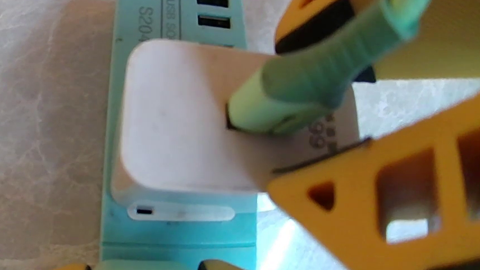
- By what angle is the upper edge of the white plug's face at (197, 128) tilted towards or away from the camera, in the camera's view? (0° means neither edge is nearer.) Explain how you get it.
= Normal (right, down, forward): x=0.39, y=-0.23, z=-0.89
Result: 15° away.
